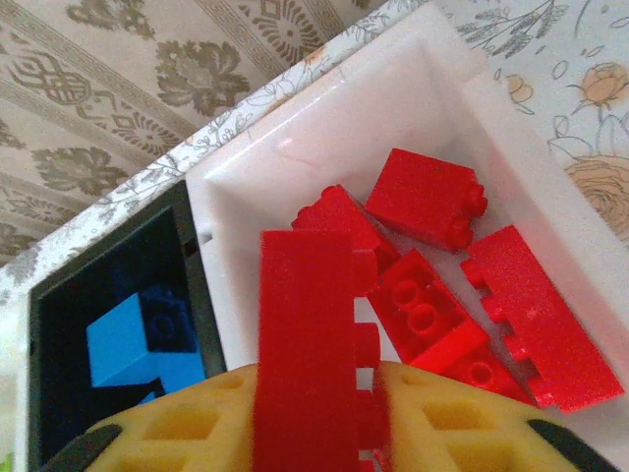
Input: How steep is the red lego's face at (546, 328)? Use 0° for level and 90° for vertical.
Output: 2 degrees
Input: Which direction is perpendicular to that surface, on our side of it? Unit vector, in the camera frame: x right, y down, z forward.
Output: [-0.50, -0.23, -0.84]
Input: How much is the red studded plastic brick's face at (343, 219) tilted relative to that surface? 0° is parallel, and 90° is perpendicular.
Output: 8 degrees
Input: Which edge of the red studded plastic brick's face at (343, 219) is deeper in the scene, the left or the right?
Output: left
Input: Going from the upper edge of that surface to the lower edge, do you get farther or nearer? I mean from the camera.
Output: nearer
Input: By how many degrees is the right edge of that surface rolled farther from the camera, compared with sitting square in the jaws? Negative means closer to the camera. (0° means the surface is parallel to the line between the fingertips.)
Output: -22
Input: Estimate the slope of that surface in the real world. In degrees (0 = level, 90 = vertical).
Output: 6 degrees
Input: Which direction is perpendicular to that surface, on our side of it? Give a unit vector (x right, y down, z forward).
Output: [-0.39, -0.30, -0.87]
